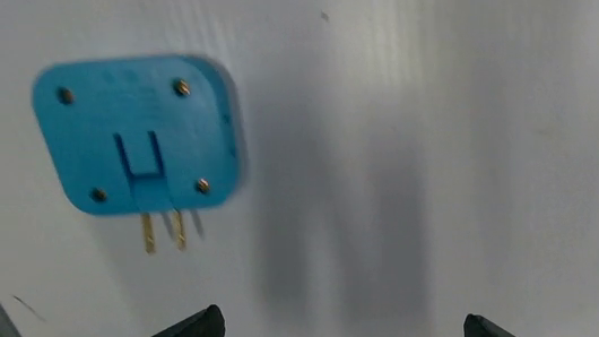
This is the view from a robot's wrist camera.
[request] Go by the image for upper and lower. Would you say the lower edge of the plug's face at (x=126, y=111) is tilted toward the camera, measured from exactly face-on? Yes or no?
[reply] No.
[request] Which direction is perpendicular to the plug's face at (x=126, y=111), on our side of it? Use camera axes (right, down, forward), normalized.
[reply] [-0.02, 0.24, -0.97]
